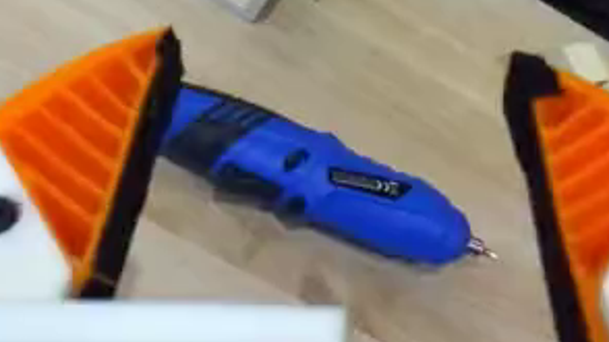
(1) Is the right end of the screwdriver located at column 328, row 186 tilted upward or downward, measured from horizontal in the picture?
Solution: down
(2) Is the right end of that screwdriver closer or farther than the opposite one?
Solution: farther
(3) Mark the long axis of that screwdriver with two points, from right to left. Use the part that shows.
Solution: column 493, row 258 and column 168, row 116
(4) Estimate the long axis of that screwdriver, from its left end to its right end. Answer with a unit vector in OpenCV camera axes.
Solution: (0.90, 0.39, 0.18)
